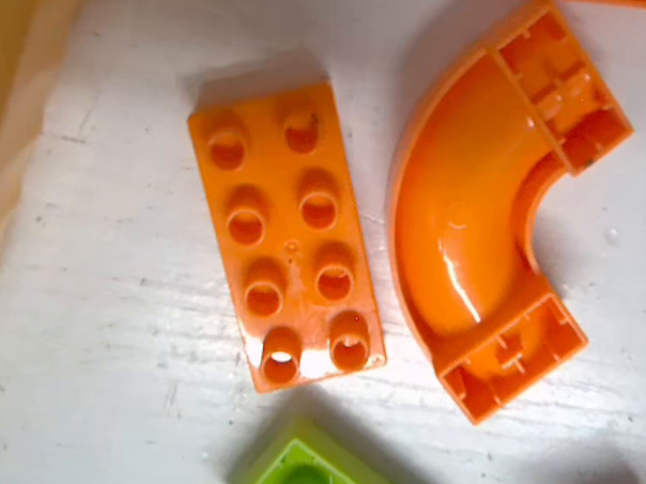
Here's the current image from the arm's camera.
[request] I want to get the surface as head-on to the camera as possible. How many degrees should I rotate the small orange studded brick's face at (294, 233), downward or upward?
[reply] turn it up by 18 deg
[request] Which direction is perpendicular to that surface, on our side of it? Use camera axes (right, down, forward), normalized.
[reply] x=0.03, y=0.32, z=-0.95
